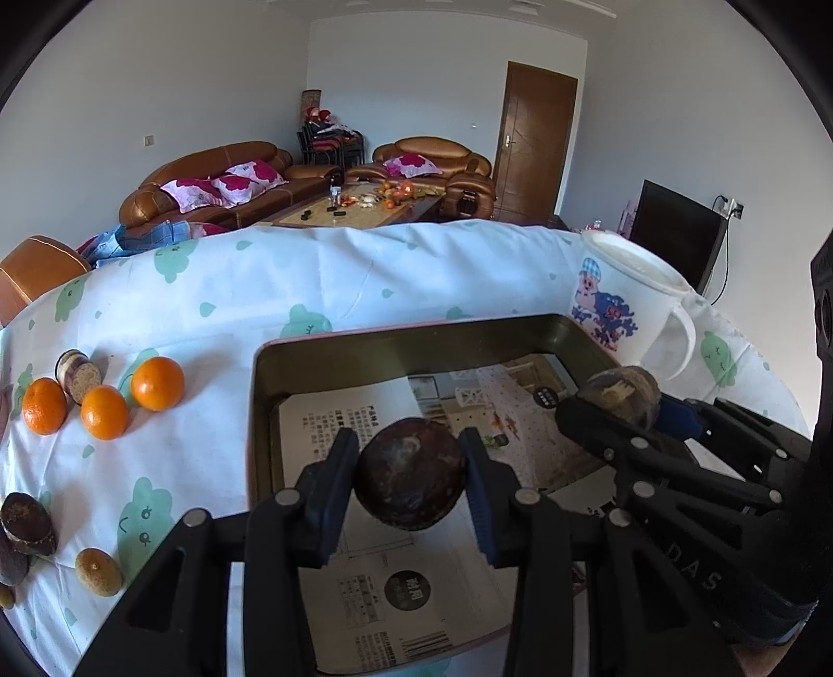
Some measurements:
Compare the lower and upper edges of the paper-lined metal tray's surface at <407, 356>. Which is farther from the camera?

Lower.

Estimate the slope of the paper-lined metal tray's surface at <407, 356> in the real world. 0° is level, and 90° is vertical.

84°.

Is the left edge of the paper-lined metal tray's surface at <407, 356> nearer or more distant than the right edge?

Nearer.

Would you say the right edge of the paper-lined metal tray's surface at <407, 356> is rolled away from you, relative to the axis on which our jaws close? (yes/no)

Yes.

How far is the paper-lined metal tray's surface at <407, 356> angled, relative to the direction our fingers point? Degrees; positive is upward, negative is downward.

-33

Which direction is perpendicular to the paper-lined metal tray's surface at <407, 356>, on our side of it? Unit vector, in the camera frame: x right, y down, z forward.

[0.31, 0.68, -0.67]

